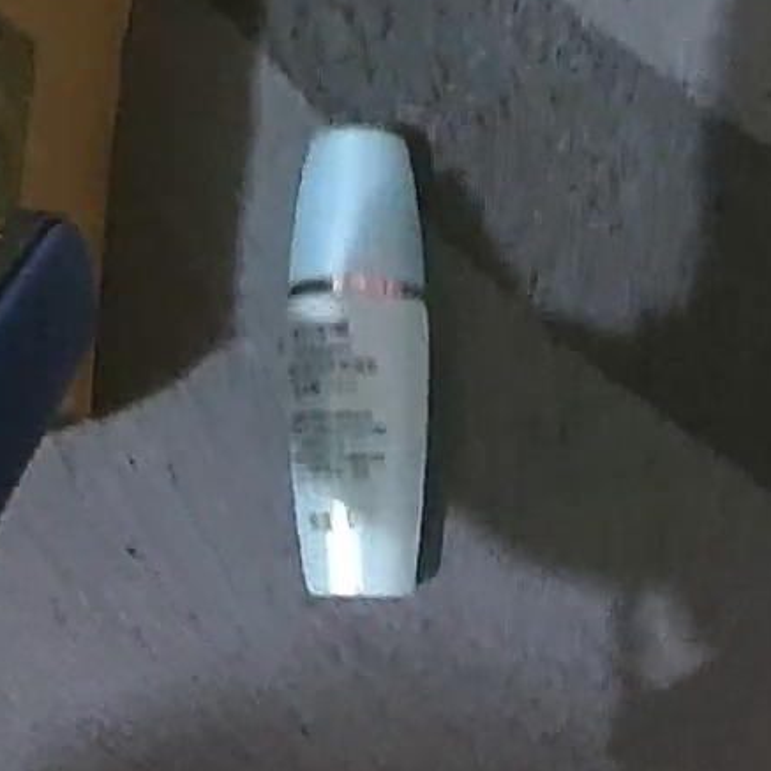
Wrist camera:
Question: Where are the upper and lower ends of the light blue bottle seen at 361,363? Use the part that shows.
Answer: 361,124 and 367,600

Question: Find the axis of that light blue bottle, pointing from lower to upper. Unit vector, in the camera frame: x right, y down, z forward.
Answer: (-0.01, -1.00, 0.06)

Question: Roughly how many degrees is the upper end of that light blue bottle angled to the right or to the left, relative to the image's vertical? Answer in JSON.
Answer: {"direction": "left", "degrees": 1}

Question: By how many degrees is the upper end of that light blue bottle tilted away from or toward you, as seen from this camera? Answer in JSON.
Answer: {"direction": "away", "degrees": 5}

